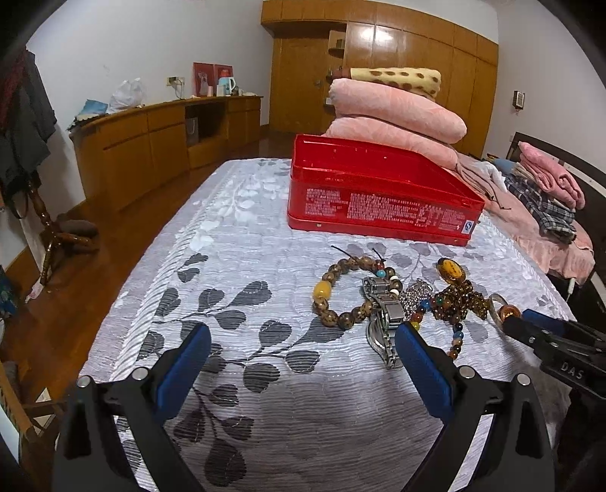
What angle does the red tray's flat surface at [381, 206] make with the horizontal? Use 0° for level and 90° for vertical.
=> 90°
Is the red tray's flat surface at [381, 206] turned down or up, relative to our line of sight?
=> Down
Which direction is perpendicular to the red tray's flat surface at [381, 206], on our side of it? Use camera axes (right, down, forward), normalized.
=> (0.00, 0.57, -0.82)
